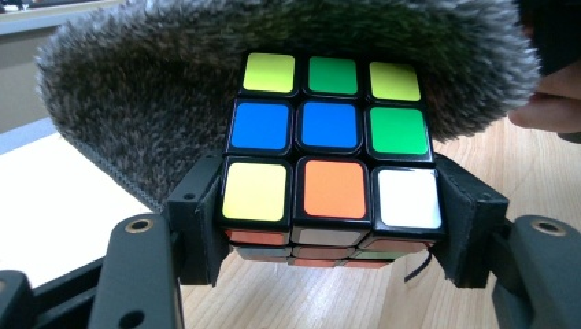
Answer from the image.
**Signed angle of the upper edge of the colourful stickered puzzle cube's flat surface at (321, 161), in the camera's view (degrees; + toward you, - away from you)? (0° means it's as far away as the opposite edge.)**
-24

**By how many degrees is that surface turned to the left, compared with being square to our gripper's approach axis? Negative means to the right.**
-1

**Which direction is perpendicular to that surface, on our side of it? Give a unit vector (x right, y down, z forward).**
[0.02, -0.39, -0.92]

